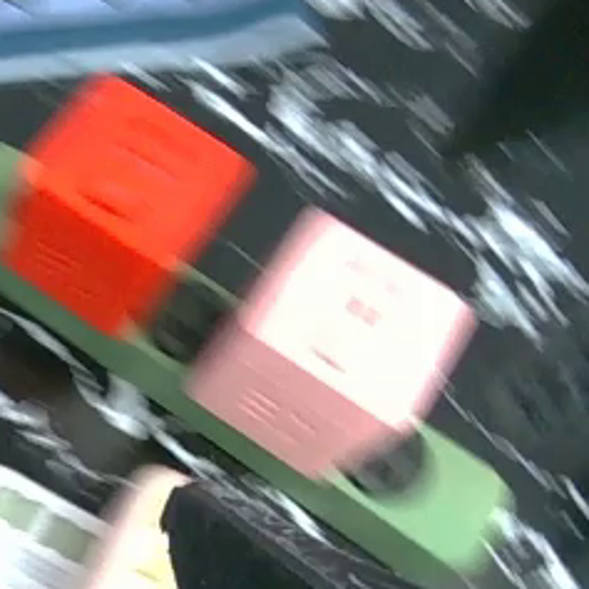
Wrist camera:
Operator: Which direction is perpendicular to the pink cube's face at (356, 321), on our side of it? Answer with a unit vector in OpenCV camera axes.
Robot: [0.40, -0.46, -0.80]
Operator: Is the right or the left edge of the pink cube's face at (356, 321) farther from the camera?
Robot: the right edge
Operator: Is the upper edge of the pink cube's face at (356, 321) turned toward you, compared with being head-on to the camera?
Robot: no
